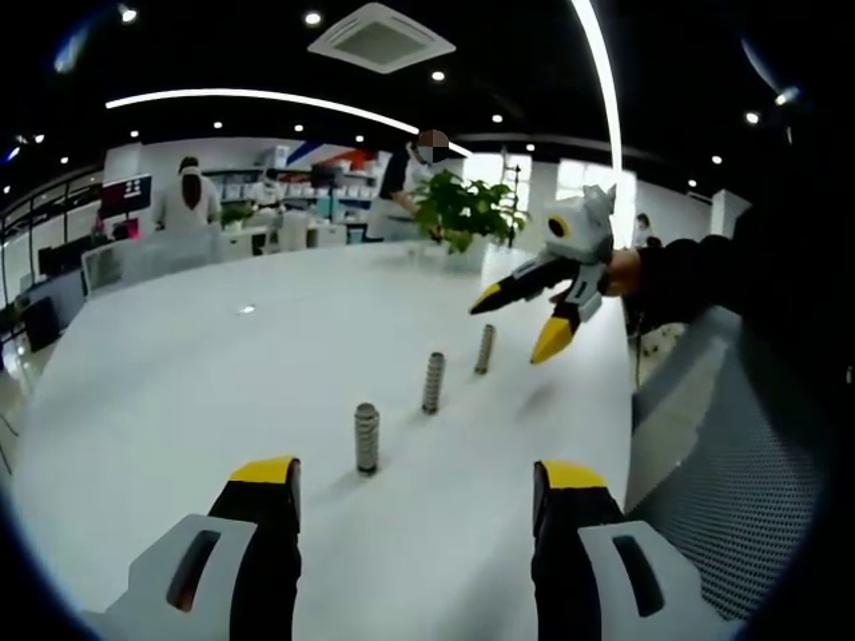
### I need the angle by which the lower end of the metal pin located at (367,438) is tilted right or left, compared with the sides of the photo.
0 degrees.

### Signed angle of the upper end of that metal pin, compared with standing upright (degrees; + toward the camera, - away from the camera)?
1

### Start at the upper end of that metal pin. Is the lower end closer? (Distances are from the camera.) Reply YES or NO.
NO

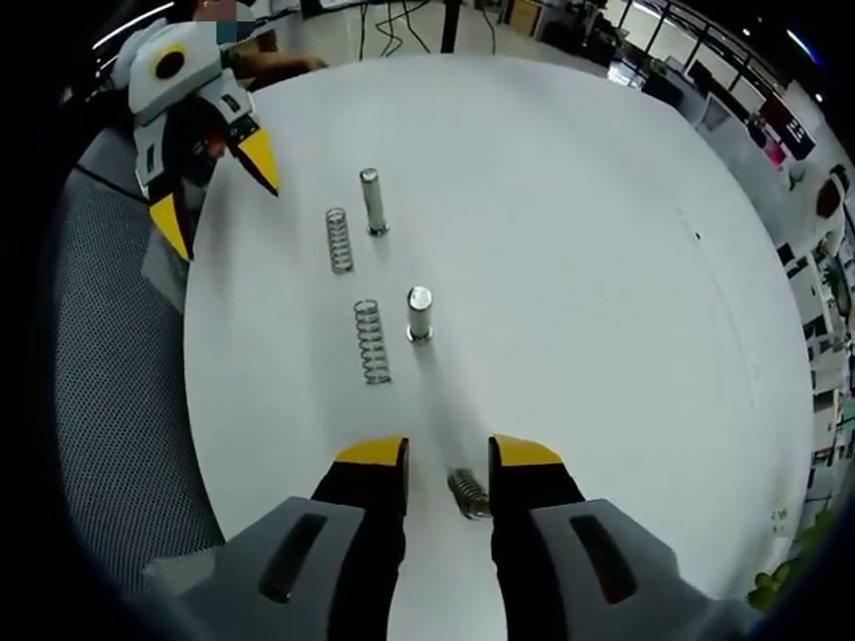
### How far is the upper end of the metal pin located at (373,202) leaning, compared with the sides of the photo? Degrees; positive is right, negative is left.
-9

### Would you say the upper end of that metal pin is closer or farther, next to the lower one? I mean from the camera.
Closer.

